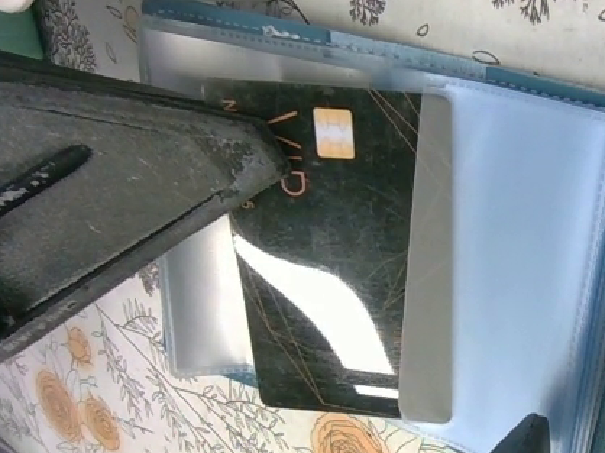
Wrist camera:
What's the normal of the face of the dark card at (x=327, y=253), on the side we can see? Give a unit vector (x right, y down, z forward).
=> x=-0.52, y=0.20, z=-0.83
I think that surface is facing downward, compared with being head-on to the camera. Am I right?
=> yes
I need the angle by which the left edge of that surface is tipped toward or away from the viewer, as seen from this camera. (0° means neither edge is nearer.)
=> away by 31 degrees
